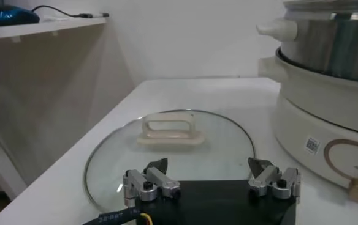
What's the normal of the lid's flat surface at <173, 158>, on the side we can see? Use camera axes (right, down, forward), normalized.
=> x=-0.12, y=-0.87, z=-0.48
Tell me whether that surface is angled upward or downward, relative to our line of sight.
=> upward
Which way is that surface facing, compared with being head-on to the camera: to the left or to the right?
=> to the left
